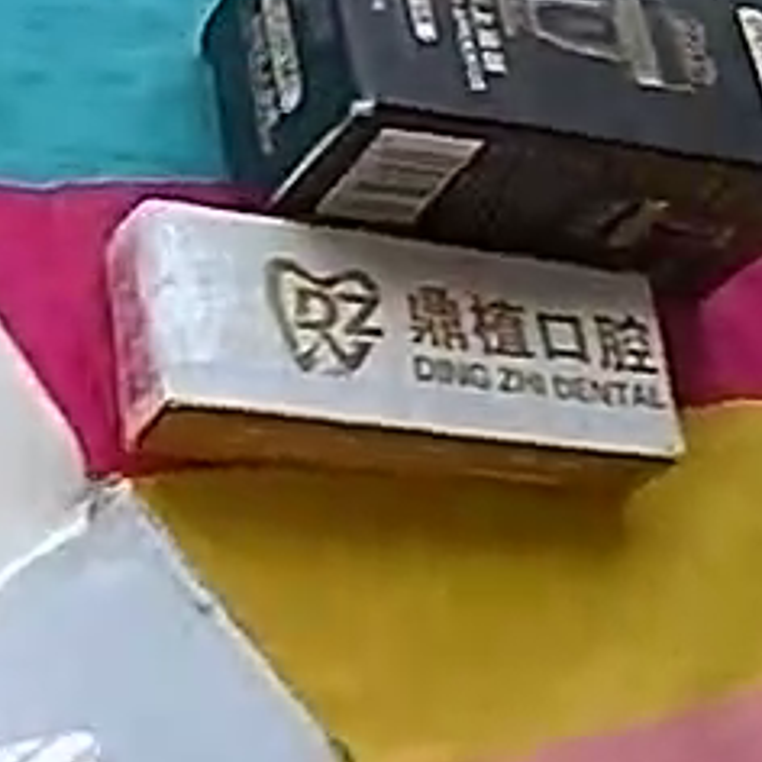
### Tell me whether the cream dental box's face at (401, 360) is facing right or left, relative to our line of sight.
right

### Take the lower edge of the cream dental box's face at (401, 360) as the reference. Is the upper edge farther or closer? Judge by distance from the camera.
farther

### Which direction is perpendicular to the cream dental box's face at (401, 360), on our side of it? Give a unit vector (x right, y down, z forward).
[0.47, -0.44, -0.76]

